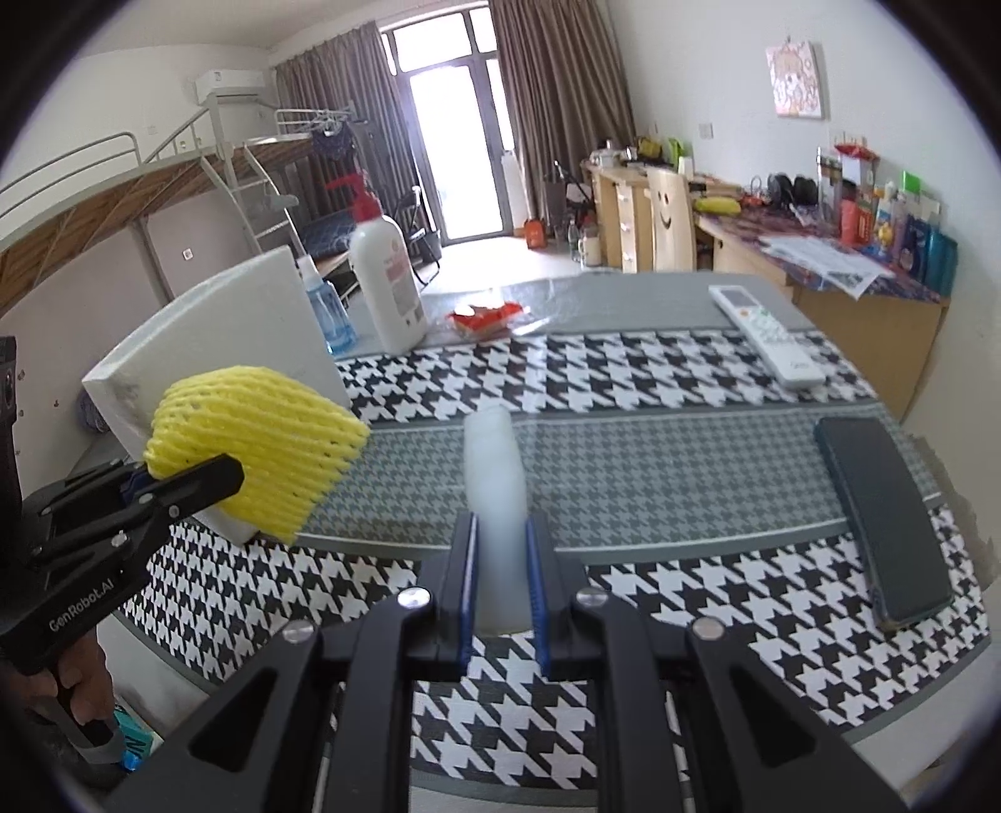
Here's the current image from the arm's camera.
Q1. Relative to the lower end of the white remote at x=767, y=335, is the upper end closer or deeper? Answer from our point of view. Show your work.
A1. Ends: upper x=713, y=281; lower x=815, y=393
Axis, lower to upper (right, down, forward): x=0.05, y=-0.63, z=0.77
Result: Deeper

